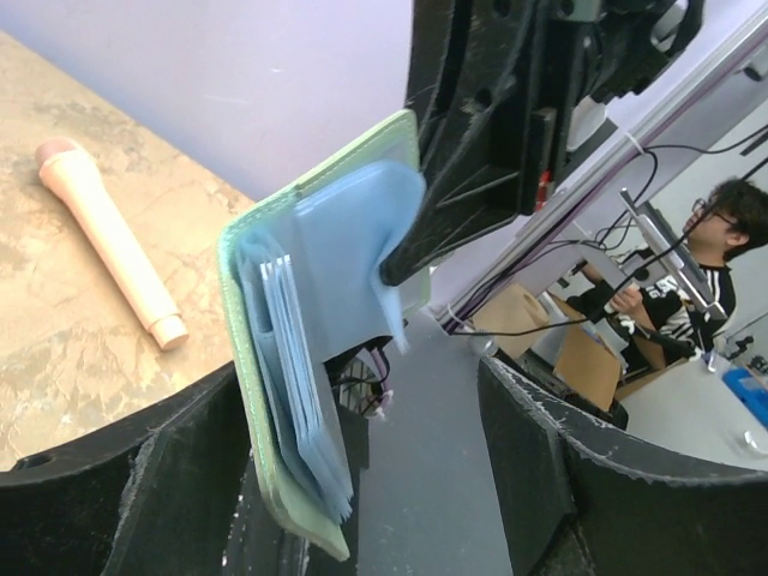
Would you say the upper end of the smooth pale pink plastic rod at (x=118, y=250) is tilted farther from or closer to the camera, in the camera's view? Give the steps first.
Ends: upper (x=49, y=140); lower (x=178, y=345)
Axis, lower to upper (right, down, forward): x=-0.59, y=-0.78, z=0.20
Result: Farther from the camera
